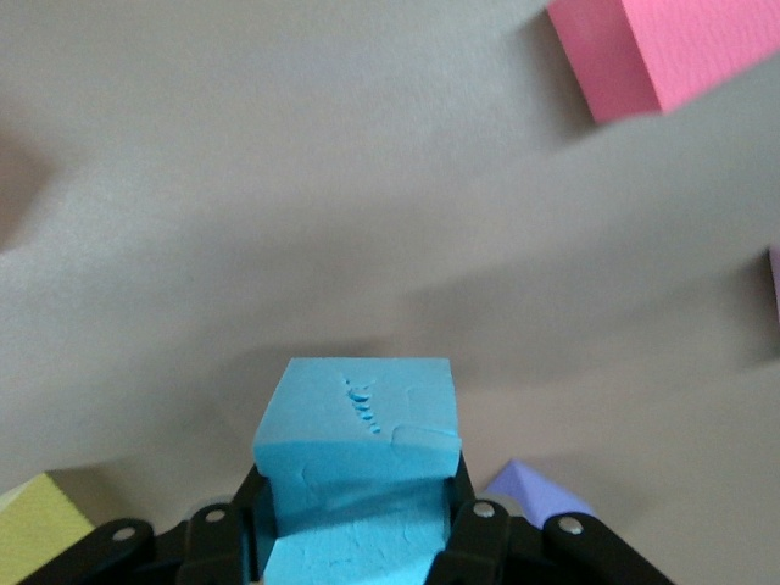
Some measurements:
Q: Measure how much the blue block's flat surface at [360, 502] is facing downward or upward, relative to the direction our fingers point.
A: 9 degrees down
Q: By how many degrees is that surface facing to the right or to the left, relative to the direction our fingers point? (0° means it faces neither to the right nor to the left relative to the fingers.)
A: 3 degrees left
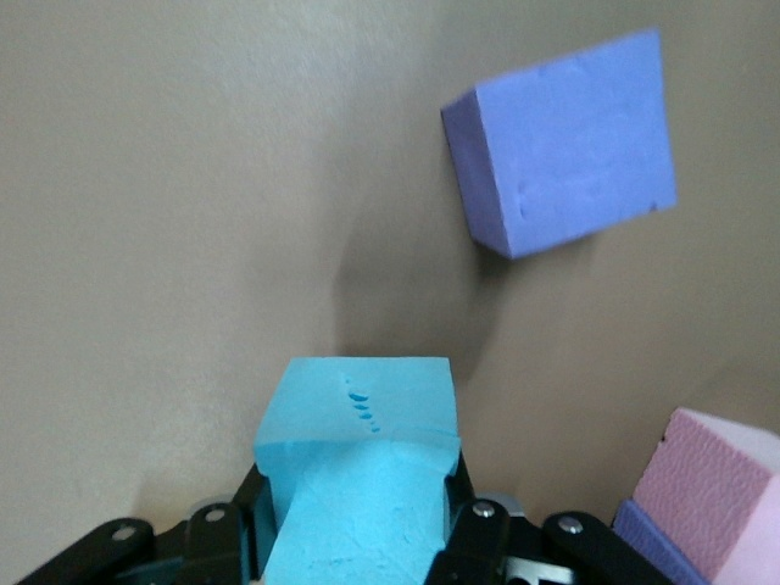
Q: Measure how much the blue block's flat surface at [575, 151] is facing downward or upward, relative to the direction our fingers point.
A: 7 degrees down
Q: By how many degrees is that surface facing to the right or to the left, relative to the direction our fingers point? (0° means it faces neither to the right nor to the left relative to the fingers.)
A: 4 degrees right
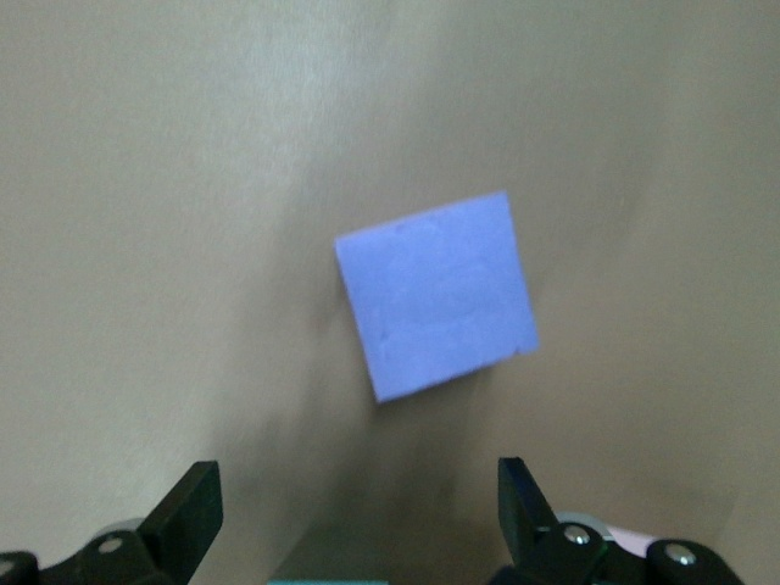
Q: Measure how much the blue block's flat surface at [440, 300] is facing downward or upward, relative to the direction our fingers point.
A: 1 degree down
